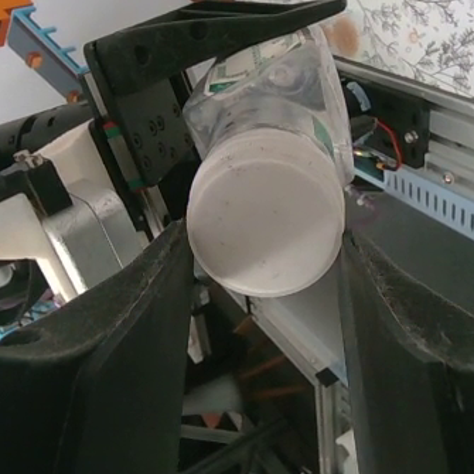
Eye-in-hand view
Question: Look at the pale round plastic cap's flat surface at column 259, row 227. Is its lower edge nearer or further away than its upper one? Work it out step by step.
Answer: Normal (right, down, forward): [-0.09, 0.40, -0.91]
Result: Further away.

